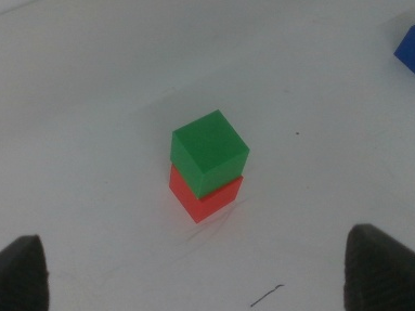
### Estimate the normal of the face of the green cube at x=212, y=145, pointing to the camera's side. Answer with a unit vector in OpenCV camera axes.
(0.12, -0.45, -0.88)

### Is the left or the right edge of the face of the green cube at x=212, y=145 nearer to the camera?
left

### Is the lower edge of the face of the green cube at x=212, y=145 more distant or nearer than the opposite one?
nearer

